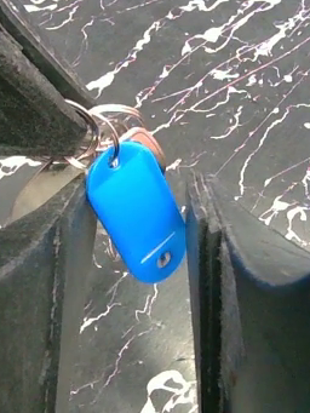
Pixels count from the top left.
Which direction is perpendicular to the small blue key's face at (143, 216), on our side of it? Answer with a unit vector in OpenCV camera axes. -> [0.50, 0.36, -0.79]
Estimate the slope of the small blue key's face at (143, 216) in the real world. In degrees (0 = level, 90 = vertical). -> 59°
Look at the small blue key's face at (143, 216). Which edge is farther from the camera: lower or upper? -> The lower edge
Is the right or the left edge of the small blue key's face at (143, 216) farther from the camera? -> The right edge
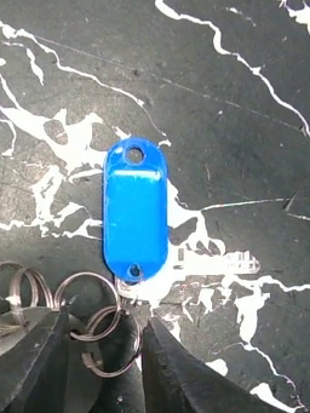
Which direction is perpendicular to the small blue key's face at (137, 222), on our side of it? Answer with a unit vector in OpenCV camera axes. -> [0.23, -0.13, -0.97]
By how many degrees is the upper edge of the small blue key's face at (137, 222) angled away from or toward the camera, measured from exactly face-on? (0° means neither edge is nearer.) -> 6° away from the camera
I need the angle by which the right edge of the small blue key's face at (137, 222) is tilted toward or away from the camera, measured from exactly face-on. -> 11° away from the camera
